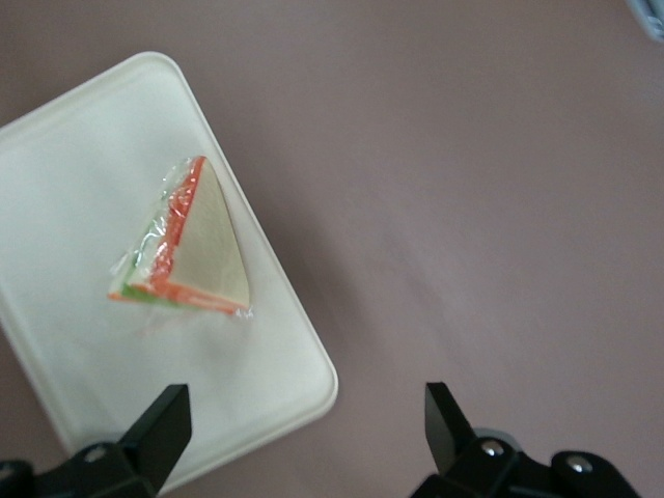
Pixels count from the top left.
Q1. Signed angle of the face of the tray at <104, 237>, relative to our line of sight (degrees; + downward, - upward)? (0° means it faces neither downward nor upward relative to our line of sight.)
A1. 0

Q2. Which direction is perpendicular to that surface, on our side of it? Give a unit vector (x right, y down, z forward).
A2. [-0.04, 0.02, -1.00]

